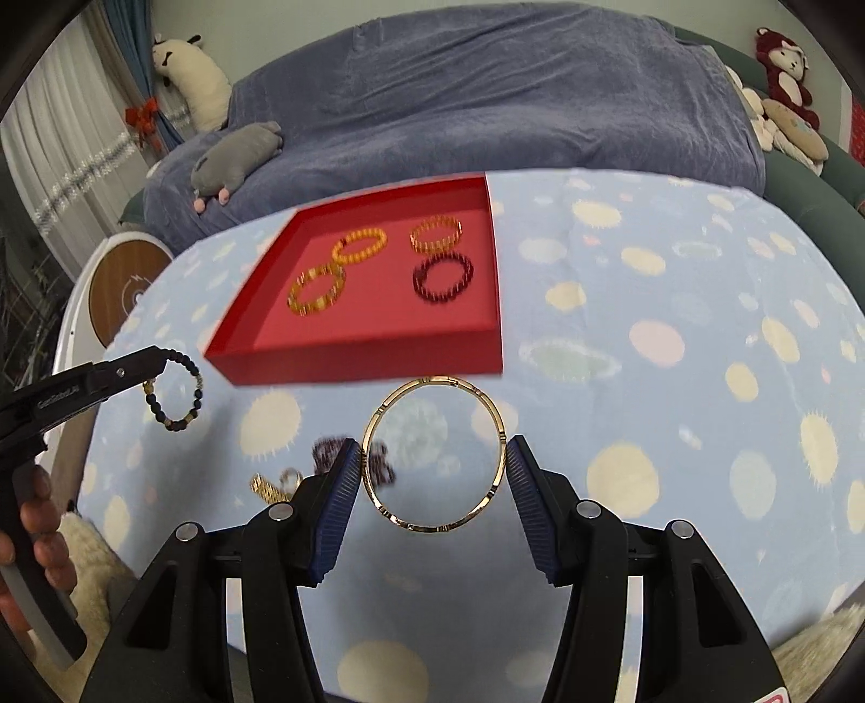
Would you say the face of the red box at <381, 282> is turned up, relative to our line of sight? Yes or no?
yes
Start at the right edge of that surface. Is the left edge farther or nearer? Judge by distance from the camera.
farther
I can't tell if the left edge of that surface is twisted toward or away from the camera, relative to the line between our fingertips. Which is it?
away
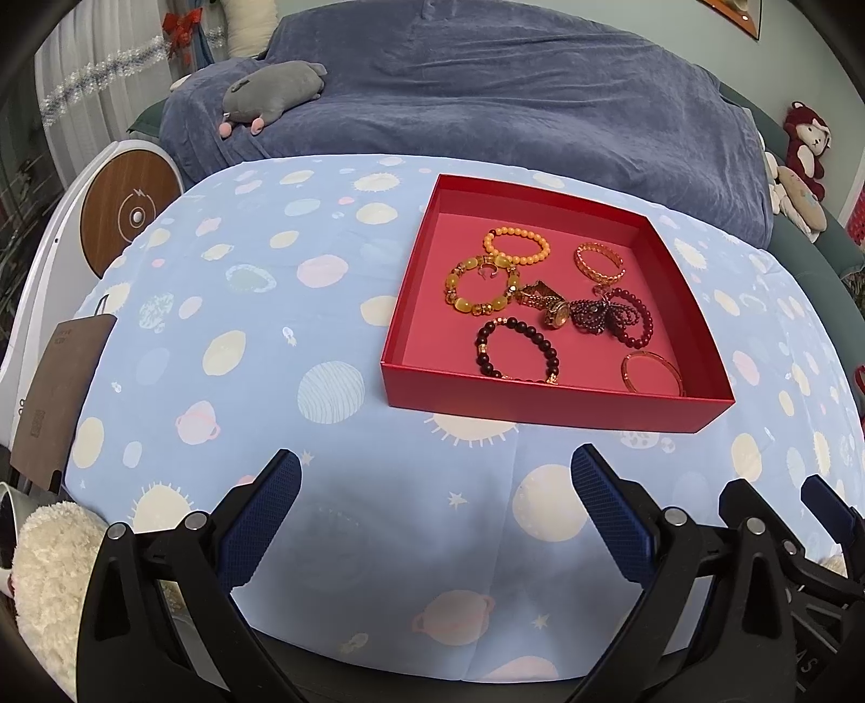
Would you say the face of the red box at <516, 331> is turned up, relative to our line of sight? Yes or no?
yes
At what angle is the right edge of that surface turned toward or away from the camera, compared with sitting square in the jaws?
1° away
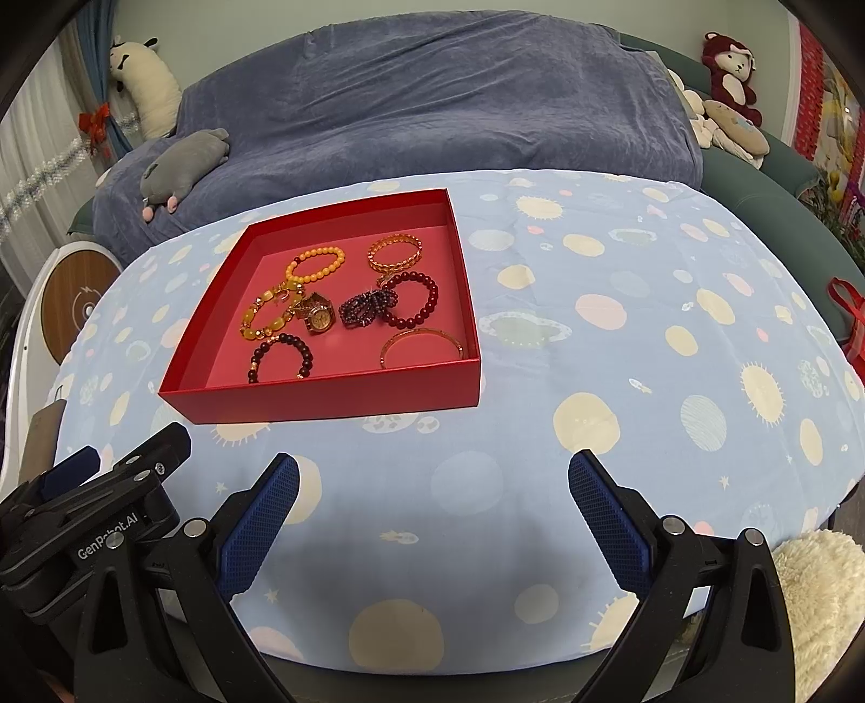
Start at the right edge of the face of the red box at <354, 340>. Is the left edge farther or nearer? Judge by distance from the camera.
farther
